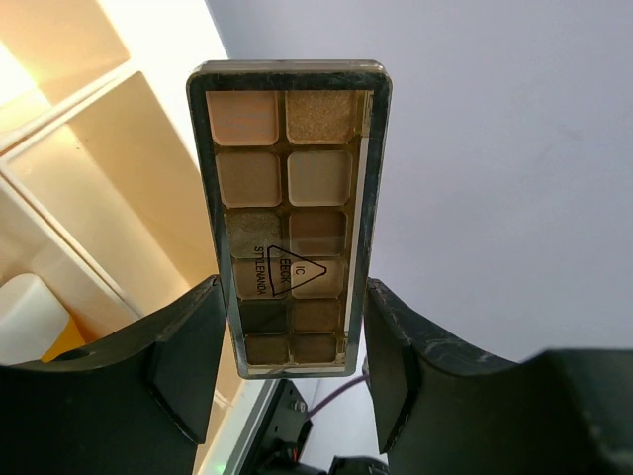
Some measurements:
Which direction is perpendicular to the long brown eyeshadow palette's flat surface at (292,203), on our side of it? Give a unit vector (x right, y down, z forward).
(0.03, 0.57, -0.82)

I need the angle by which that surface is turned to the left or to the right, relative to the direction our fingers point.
1 deg to the right

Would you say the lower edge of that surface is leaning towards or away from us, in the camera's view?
away from us

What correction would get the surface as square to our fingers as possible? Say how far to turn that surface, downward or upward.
turn it 15 deg downward

